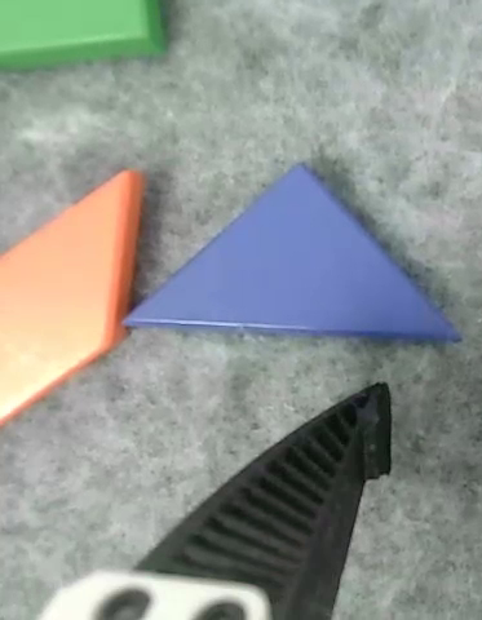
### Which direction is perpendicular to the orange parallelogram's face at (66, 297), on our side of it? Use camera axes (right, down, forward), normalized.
(-0.23, 0.06, -0.97)

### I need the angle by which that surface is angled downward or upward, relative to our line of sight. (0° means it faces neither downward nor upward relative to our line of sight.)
Down by 3°.

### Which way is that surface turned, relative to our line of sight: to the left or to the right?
Left.

